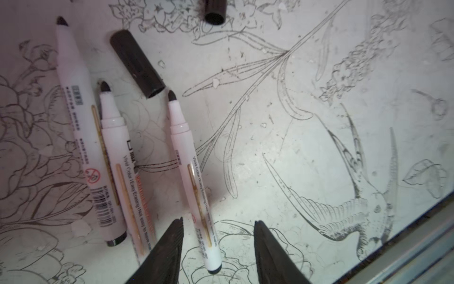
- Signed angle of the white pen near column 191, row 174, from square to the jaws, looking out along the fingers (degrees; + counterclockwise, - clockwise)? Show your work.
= Ends: upper column 169, row 90; lower column 216, row 273
Axis, lower to upper (right, down, forward): [-0.21, -0.96, -0.19]
Fingers: [-0.06, -0.46, 0.88]
Result: 13
